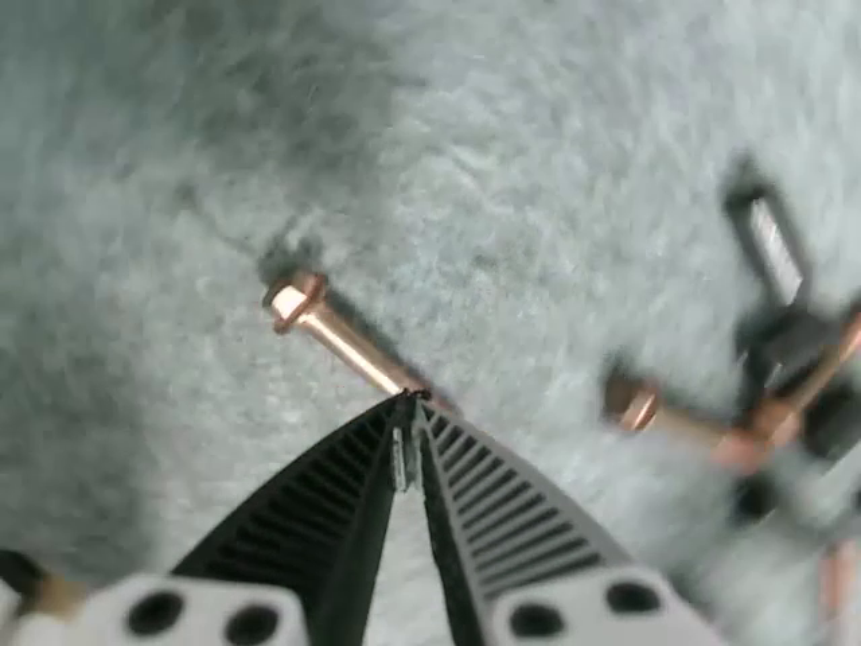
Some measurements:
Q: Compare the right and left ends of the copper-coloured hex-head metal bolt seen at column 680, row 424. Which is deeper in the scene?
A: right
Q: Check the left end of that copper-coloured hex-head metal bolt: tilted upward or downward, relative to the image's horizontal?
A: up
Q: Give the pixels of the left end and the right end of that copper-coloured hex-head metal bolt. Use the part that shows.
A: column 603, row 391 and column 765, row 461
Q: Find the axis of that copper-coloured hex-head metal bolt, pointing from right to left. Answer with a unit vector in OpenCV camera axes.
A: x=-0.81, y=-0.34, z=-0.47
